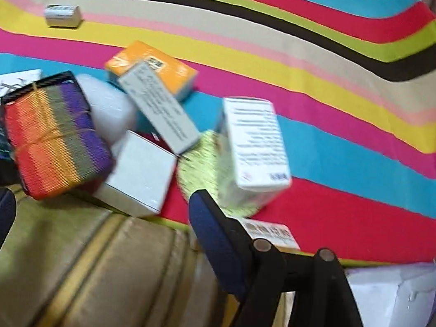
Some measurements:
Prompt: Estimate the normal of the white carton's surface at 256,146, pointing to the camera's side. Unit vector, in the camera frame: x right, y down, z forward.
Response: (0.25, -0.44, -0.86)

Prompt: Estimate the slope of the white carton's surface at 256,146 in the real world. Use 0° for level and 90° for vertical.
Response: 1°

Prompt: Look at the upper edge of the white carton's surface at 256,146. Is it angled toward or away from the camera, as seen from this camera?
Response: away

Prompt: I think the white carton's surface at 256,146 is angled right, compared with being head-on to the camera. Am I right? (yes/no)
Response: yes

